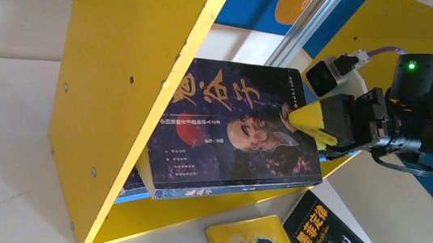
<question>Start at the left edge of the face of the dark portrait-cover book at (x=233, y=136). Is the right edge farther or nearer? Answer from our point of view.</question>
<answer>farther</answer>
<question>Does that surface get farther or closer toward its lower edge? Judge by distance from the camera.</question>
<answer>closer</answer>
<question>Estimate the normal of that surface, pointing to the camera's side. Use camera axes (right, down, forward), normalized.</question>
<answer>[0.45, -0.37, -0.81]</answer>
